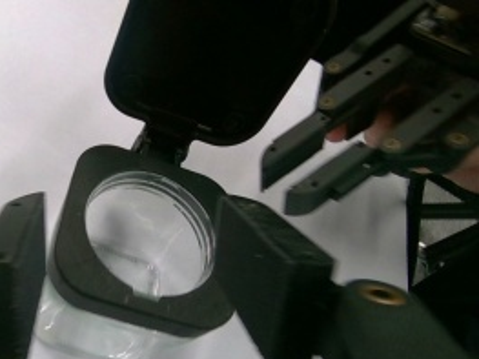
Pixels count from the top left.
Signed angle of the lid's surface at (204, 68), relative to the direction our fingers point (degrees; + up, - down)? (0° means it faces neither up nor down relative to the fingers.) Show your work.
Normal (right, down, forward): (0.16, 0.55, -0.82)
Fingers: (-0.34, -0.21, 0.92)
Result: -21

